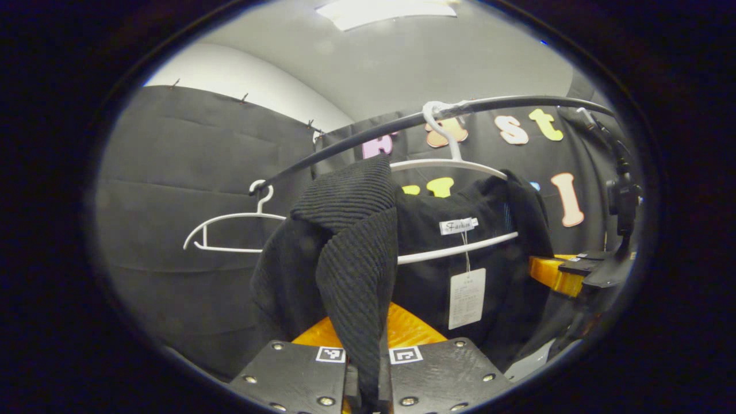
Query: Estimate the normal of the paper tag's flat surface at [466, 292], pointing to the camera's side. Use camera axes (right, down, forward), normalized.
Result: (-0.11, -0.08, -0.99)
